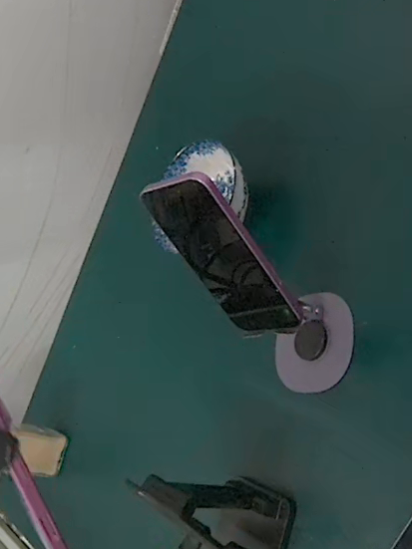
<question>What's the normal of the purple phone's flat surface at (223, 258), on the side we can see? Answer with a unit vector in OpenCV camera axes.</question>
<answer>(-0.37, 0.70, -0.61)</answer>
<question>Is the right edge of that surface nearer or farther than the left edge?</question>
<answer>nearer</answer>
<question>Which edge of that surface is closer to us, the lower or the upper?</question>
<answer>upper</answer>
